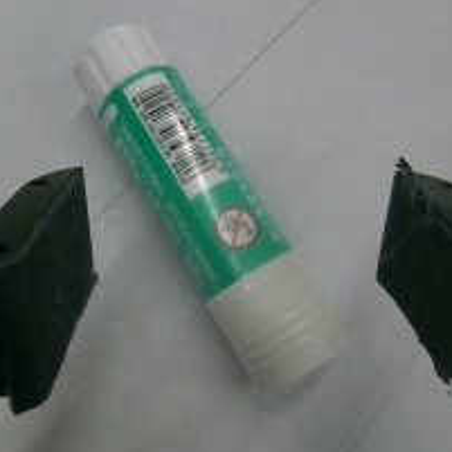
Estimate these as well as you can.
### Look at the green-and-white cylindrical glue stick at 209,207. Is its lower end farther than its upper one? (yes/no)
No

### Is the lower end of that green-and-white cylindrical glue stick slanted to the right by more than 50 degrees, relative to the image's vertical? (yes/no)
No

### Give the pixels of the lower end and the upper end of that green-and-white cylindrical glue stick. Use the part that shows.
315,371 and 97,36

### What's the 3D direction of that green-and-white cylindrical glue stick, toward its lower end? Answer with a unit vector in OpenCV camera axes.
(0.54, 0.83, -0.15)

